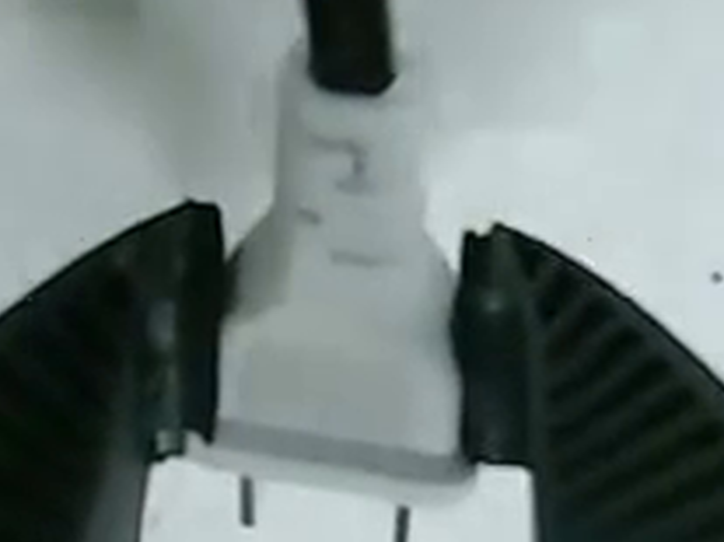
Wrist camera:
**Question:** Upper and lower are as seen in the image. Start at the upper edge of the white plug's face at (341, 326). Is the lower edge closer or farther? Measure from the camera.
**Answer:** farther

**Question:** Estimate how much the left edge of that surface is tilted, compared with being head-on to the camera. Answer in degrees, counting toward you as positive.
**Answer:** -3

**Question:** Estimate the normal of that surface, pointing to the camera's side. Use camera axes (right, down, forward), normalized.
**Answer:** x=-0.04, y=0.29, z=-0.96

